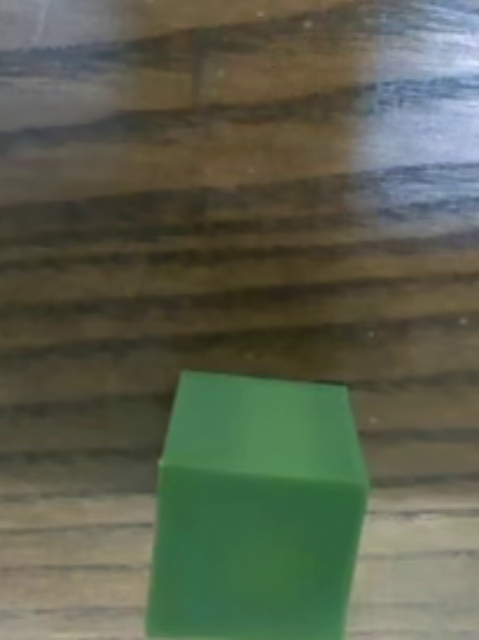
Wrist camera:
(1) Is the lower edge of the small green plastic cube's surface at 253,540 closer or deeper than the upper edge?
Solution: deeper
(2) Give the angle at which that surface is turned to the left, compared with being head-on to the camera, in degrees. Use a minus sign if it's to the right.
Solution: 0
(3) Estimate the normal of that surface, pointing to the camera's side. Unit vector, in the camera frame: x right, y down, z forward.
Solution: x=-0.02, y=0.32, z=-0.95
